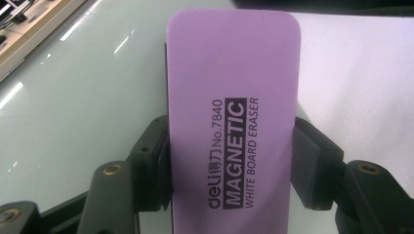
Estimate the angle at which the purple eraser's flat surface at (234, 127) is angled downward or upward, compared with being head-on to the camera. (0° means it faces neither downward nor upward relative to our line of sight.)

10° down

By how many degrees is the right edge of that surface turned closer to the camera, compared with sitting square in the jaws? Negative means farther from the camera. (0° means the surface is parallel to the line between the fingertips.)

-3

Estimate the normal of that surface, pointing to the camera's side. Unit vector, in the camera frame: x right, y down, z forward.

[0.05, 0.13, -0.99]

